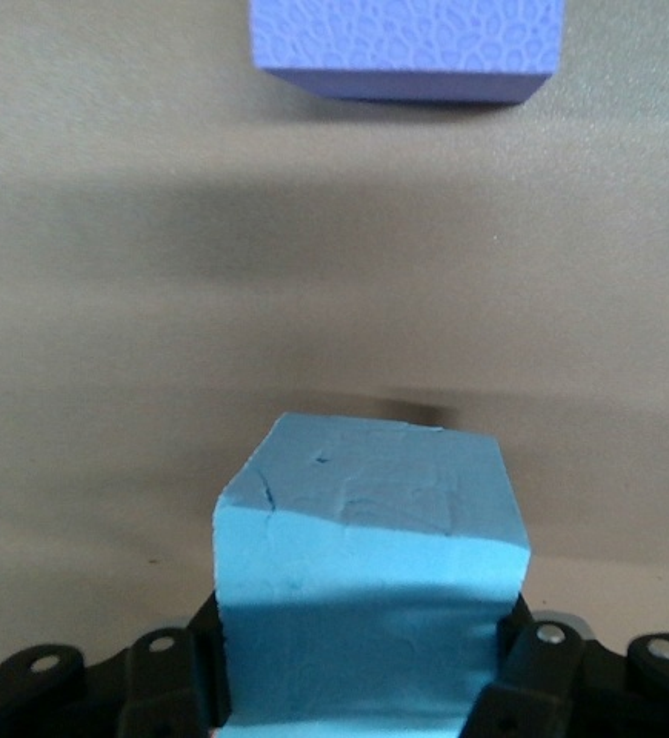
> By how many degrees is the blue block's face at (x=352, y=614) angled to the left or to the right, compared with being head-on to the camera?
Left by 4°.
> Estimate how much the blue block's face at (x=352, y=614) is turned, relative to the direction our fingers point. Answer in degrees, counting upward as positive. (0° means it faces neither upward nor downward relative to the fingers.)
-11
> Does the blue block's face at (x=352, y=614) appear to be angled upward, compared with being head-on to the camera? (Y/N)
N
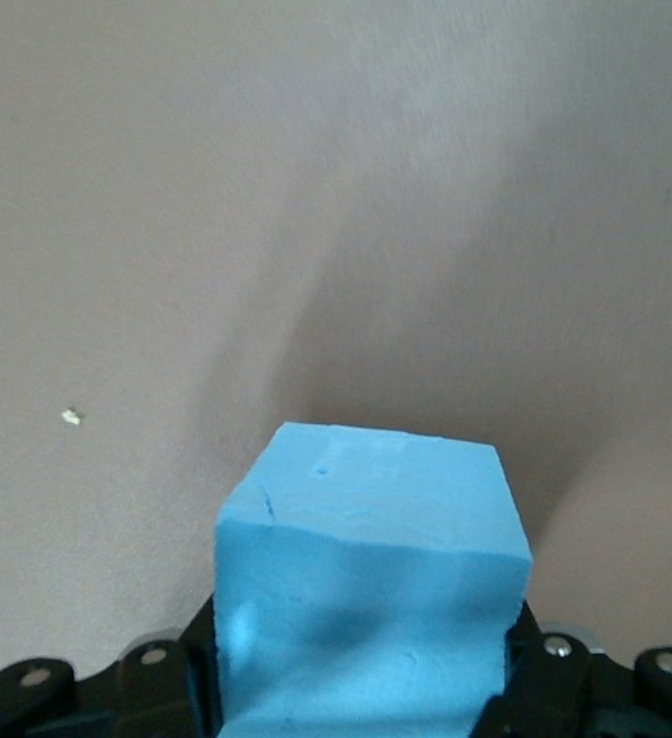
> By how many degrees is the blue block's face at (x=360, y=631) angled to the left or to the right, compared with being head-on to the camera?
Left by 2°.
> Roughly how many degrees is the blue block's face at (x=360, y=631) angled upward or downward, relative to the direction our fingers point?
Down by 3°.
